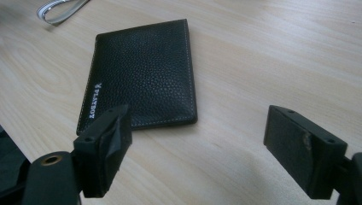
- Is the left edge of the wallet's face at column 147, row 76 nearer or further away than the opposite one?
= Further away
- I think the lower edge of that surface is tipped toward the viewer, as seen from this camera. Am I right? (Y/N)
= Y
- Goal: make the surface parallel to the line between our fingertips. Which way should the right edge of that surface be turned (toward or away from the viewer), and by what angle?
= Turn it 8 degrees away from the viewer
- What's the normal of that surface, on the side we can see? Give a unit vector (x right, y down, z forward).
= [-0.14, -0.48, -0.87]
